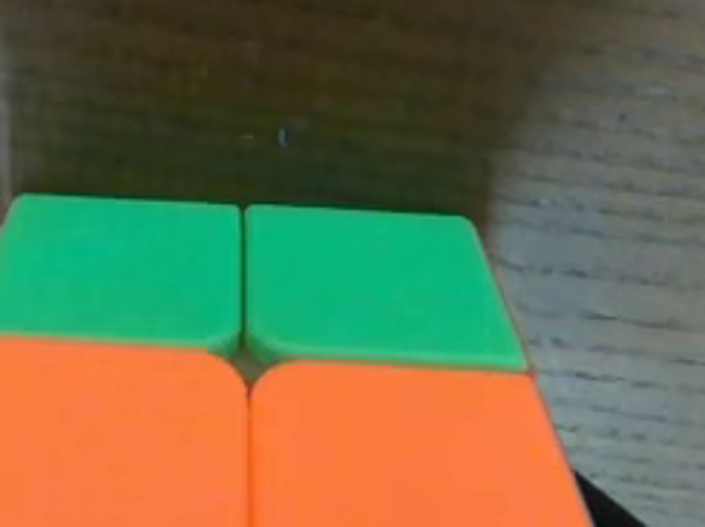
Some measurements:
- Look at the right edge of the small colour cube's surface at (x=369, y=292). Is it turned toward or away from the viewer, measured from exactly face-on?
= away
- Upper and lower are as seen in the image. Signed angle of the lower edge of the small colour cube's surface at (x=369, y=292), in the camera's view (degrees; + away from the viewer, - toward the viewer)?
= -52
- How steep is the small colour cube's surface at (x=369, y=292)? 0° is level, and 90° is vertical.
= 87°
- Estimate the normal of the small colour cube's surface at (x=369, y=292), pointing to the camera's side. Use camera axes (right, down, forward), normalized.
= (0.12, -0.80, -0.59)
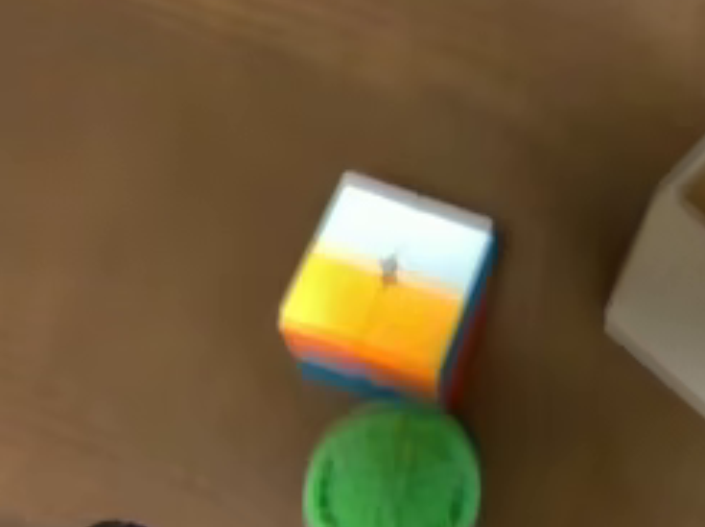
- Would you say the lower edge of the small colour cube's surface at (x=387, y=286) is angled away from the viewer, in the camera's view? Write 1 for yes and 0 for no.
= 0
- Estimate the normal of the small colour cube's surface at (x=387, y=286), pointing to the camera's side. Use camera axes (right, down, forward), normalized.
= (-0.10, -0.36, -0.93)
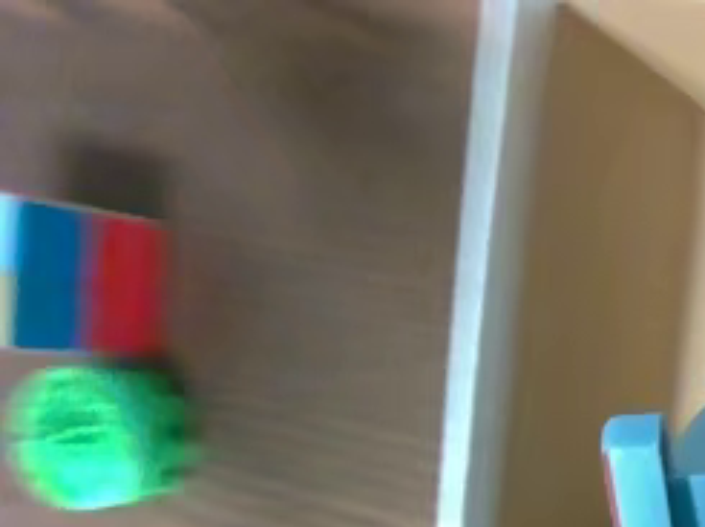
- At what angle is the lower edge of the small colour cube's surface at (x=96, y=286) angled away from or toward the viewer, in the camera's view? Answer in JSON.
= {"direction": "away", "degrees": 7}
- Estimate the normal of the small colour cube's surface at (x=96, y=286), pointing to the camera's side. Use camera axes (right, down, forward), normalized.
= (0.72, 0.10, -0.69)
